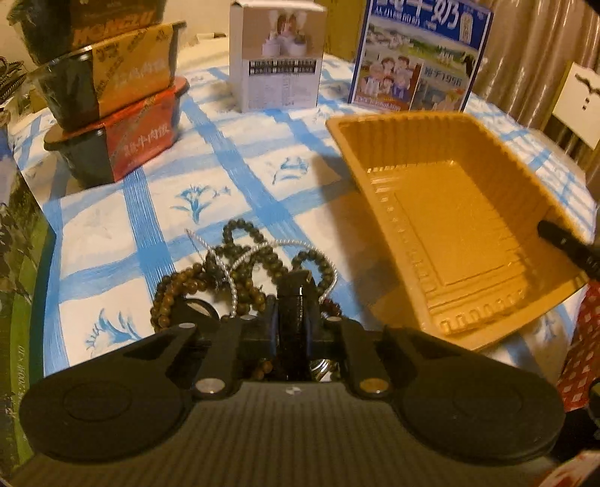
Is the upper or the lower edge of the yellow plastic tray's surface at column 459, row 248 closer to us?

The lower edge

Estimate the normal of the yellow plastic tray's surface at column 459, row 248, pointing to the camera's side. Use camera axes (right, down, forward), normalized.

x=-0.01, y=-0.60, z=-0.80

